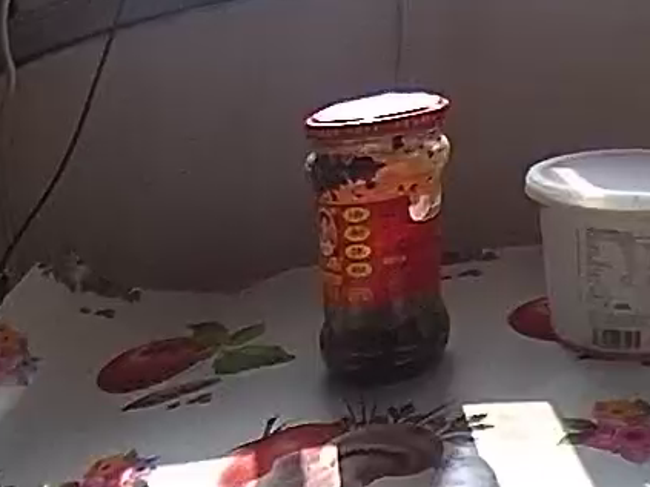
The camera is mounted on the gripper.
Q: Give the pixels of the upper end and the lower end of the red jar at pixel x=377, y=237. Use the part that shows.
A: x=380, y=94 and x=383, y=381
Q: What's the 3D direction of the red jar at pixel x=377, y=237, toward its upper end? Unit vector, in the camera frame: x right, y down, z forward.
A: [-0.10, -0.96, -0.27]
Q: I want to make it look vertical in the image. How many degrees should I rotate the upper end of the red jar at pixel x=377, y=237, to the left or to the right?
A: Turn it 1° to the right.
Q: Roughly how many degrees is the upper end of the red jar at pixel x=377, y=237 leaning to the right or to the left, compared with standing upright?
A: 2° to the right.
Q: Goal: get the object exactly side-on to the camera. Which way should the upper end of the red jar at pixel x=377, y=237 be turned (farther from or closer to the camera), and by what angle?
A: Turn it 16° farther from the camera.
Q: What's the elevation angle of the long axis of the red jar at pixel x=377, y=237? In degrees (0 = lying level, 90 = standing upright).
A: 88°.
